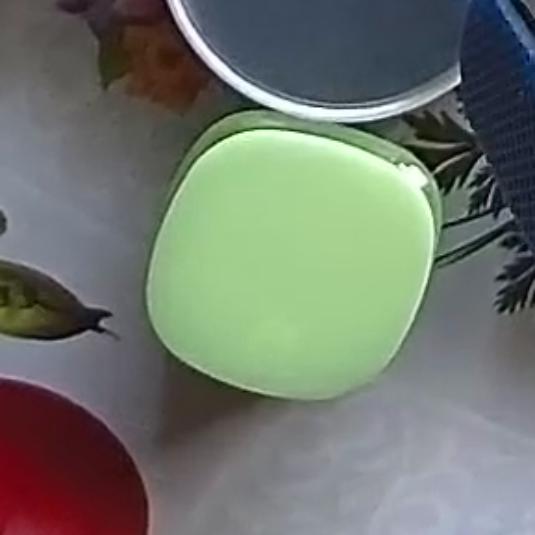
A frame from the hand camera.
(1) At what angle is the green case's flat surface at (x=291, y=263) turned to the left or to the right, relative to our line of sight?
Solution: 1° left
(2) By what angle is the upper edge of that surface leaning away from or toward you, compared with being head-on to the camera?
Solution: 6° toward
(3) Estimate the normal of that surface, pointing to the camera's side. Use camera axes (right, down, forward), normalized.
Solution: x=-0.04, y=0.11, z=-0.99
